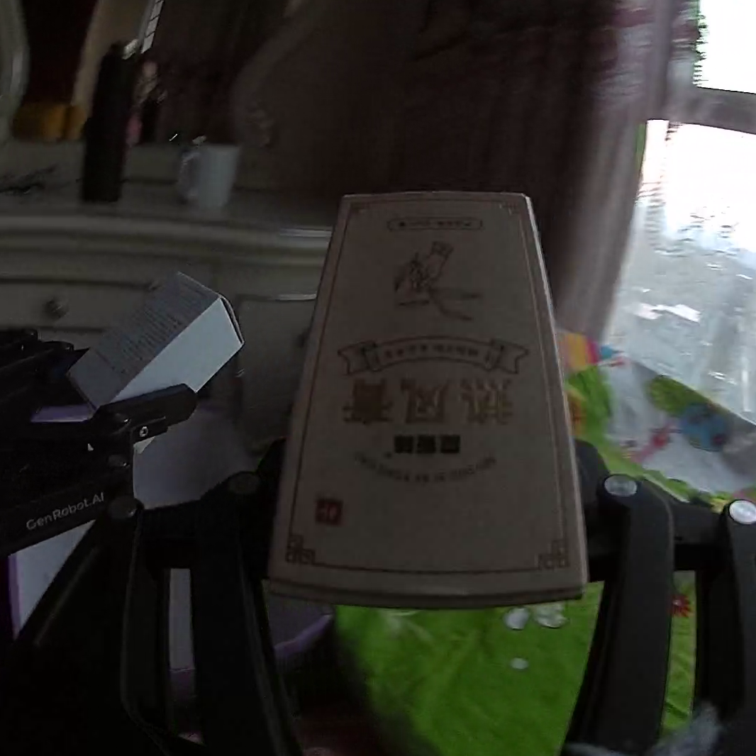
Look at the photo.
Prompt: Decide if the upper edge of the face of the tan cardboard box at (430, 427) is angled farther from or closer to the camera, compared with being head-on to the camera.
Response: Farther from the camera

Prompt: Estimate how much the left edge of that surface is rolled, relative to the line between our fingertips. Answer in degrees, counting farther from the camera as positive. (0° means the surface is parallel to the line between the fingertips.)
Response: 2

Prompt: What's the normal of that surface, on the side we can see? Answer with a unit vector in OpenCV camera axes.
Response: [-0.14, -0.49, -0.86]

